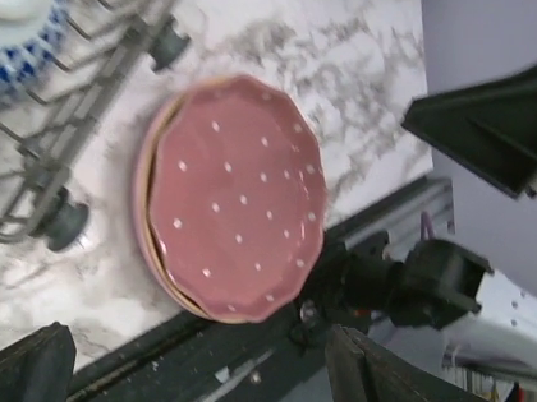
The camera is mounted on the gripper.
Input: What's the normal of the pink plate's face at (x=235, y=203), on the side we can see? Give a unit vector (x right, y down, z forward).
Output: x=0.73, y=-0.01, z=-0.69
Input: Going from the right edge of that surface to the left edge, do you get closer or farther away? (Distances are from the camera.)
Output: closer
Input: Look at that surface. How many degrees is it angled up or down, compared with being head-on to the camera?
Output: up by 1°
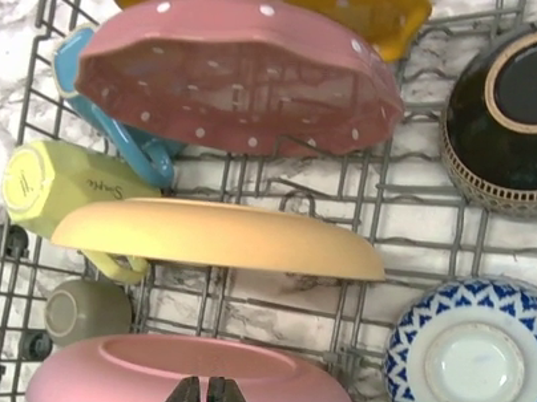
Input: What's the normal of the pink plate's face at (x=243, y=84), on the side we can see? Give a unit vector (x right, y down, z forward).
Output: x=-0.13, y=0.98, z=-0.13
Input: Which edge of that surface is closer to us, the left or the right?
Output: the right edge
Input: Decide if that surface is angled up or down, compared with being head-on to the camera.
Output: down
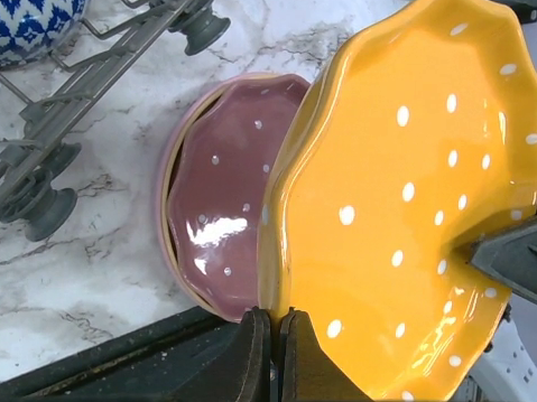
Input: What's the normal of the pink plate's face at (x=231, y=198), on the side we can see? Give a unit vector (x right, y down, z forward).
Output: x=0.61, y=0.12, z=-0.78
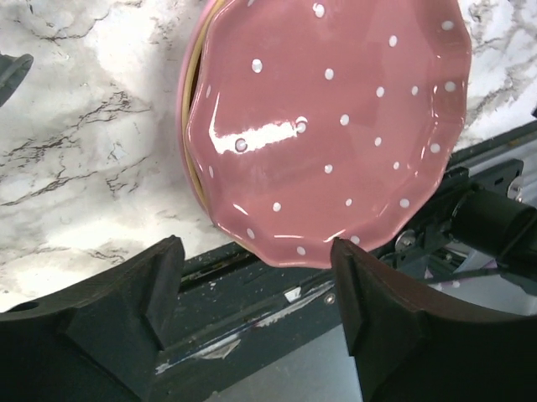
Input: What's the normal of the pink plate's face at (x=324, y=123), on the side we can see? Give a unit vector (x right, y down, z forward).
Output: x=0.40, y=0.36, z=-0.84
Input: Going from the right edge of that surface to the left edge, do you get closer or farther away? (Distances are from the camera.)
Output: closer
